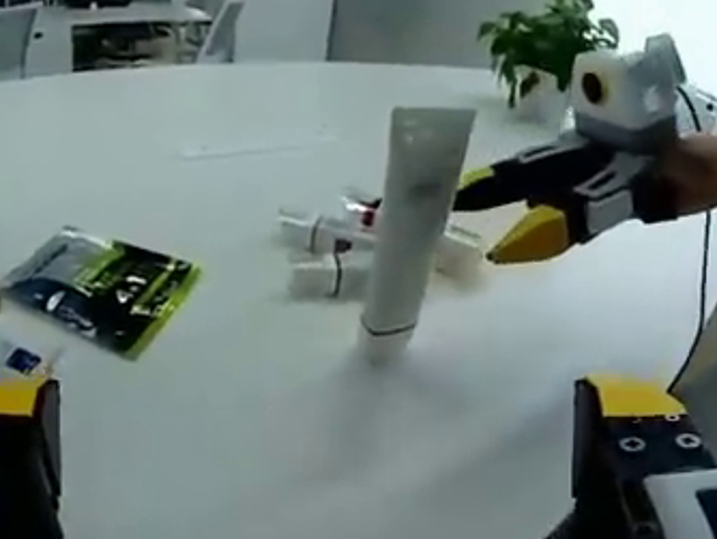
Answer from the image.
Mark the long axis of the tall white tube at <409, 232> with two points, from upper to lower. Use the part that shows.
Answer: <435, 101> and <378, 361>
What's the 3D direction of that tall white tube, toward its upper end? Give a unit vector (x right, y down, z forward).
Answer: (0.14, -0.82, -0.55)
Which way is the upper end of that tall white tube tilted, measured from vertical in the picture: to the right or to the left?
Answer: right
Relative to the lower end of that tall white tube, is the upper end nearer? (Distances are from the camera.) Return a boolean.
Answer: true
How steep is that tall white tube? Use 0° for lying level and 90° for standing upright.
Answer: 88 degrees
